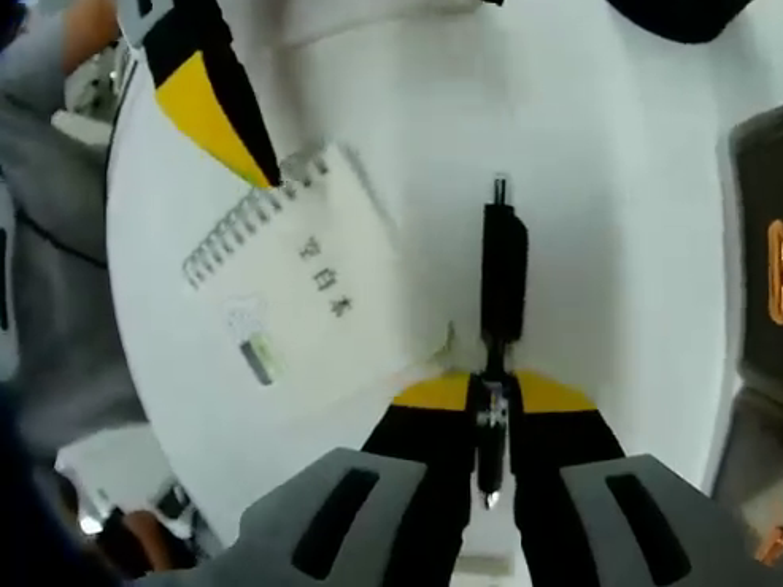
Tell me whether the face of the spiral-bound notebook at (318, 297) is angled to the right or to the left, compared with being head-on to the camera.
left

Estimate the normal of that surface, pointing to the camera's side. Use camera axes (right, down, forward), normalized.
[-0.29, 0.21, -0.93]

